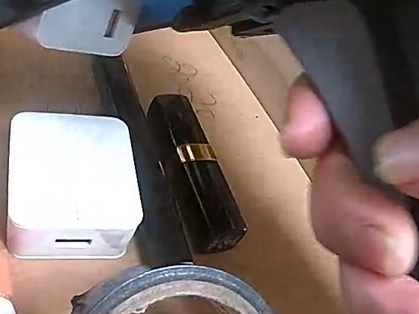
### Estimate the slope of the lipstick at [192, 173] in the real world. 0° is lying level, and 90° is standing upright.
2°

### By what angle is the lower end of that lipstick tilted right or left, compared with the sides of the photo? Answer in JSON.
{"direction": "right", "degrees": 24}

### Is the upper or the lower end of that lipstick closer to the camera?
lower

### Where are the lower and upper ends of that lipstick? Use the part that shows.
[226, 251] and [157, 96]

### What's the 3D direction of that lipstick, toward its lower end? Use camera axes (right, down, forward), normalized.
(0.37, 0.79, -0.48)

